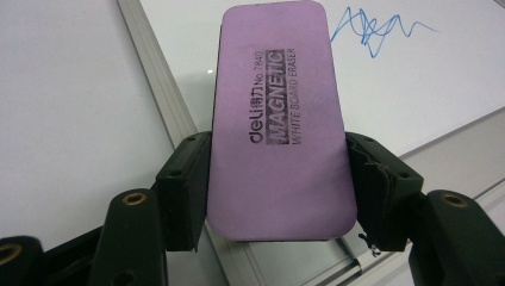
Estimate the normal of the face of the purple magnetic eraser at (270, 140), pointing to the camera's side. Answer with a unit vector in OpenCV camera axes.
x=-0.06, y=-0.37, z=-0.93
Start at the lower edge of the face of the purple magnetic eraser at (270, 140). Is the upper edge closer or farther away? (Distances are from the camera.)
farther away
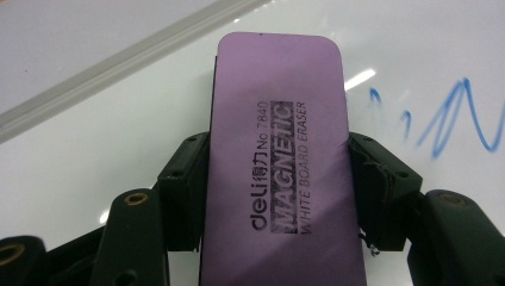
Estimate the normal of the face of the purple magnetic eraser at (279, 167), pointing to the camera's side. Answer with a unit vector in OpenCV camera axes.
x=0.03, y=-0.31, z=-0.95
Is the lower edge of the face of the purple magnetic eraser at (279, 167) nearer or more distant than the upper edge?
nearer
